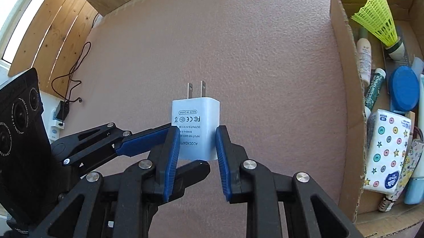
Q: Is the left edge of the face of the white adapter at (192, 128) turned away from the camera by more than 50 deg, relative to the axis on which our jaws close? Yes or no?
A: No.
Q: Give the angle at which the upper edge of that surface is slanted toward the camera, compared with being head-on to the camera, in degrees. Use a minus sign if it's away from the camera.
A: 0
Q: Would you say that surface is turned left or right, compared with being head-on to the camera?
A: Left.
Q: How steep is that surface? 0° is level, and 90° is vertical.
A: 8 deg.
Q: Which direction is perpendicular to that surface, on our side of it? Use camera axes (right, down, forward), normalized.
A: x=-0.39, y=-0.04, z=-0.92
